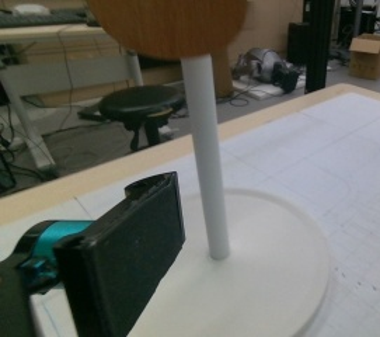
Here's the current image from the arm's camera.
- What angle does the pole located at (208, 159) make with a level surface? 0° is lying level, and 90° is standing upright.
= 88°
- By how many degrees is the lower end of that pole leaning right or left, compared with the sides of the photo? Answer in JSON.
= {"direction": "right", "degrees": 7}
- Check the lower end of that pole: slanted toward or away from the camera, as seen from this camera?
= Away
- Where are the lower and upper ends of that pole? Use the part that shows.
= (220, 259) and (196, 55)
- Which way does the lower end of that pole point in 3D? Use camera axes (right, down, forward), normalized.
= (0.13, 0.85, 0.50)
